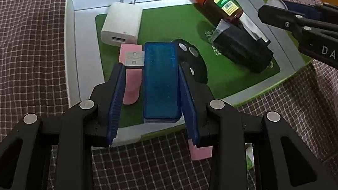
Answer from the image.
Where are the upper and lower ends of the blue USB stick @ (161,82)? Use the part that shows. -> (160,42) and (162,123)
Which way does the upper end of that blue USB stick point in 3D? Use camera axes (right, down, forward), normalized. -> (-0.03, -0.99, 0.13)
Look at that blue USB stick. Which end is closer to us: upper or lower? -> the lower end
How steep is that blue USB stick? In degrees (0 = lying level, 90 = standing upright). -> 11°
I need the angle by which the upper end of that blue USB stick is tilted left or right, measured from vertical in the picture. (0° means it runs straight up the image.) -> 1° left
